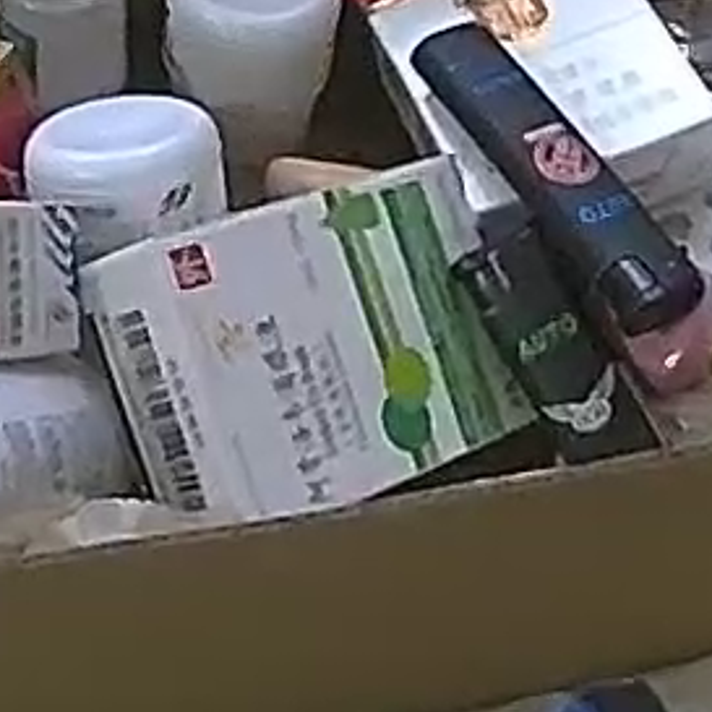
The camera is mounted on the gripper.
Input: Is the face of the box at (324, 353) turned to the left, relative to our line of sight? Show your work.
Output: Normal (right, down, forward): [0.63, -0.19, -0.76]
Result: No.
